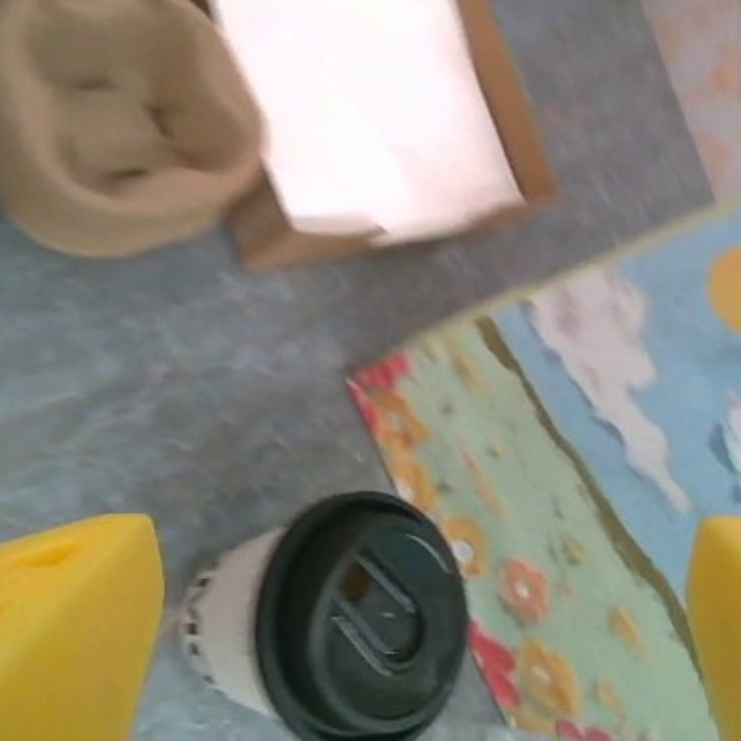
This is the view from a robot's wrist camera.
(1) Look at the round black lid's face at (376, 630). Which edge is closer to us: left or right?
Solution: Left
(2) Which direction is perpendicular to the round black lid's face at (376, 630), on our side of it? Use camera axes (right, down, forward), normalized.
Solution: [0.58, -0.19, -0.79]
